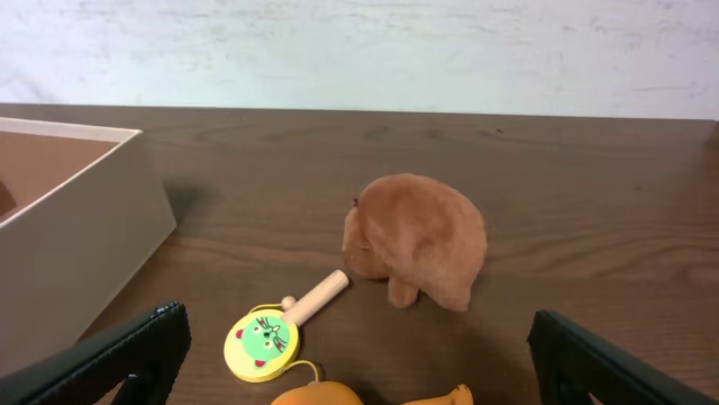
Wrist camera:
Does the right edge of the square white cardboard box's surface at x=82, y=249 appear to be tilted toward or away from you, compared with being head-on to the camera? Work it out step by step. Normal (right, down, forward): (0.99, 0.13, -0.11)
Result: Away
